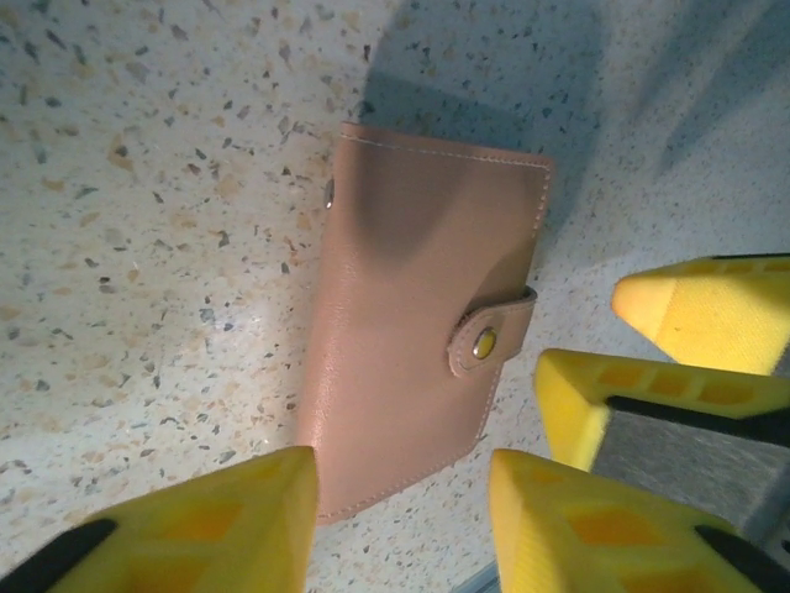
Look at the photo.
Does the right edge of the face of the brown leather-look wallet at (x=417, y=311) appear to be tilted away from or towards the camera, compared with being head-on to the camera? Away
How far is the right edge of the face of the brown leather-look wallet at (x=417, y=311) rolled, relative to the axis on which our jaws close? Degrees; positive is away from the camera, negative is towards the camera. 38
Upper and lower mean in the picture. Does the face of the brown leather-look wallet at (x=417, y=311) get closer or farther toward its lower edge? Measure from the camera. Farther
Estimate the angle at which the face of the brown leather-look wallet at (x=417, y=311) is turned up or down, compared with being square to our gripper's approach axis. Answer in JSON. {"direction": "none", "degrees": 0}
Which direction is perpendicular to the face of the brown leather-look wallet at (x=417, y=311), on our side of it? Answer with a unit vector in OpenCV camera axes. (0.61, 0.36, -0.71)
